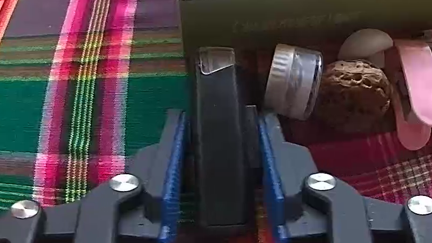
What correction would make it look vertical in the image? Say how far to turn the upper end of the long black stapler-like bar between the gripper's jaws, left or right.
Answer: turn it right by 3°
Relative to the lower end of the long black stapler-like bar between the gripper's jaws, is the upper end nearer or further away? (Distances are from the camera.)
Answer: further away
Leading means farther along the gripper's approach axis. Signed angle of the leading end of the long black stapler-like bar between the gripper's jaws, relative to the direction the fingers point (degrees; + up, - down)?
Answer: 46
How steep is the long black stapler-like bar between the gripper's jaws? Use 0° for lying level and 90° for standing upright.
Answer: 11°
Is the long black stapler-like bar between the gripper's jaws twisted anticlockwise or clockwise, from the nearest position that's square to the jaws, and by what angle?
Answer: anticlockwise by 4°
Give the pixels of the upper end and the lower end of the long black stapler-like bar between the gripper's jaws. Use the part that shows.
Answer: x=215, y=47 and x=225, y=228
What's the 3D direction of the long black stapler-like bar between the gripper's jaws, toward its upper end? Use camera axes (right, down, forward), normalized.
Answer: x=-0.05, y=-0.97, z=0.23
